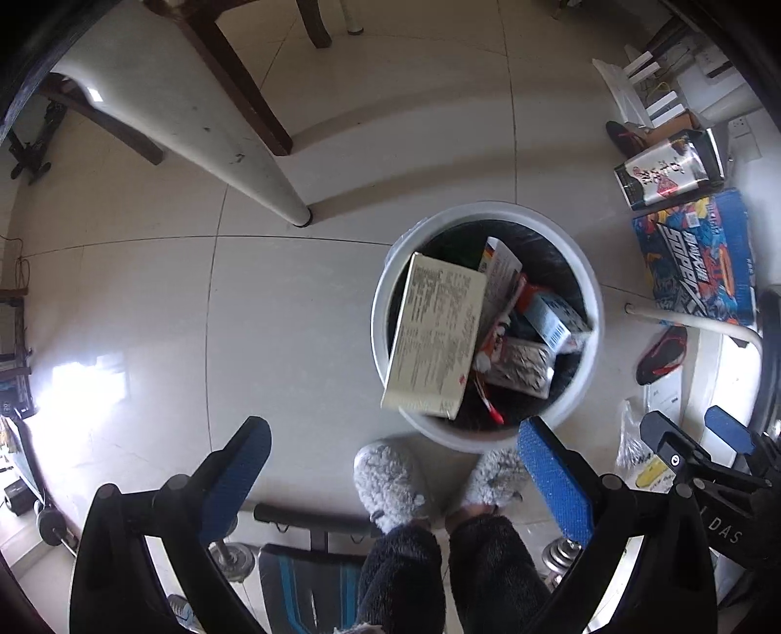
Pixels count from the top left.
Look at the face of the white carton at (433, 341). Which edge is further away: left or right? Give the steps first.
Normal (right, down, forward): (0.14, -0.04, -0.99)
Result: right

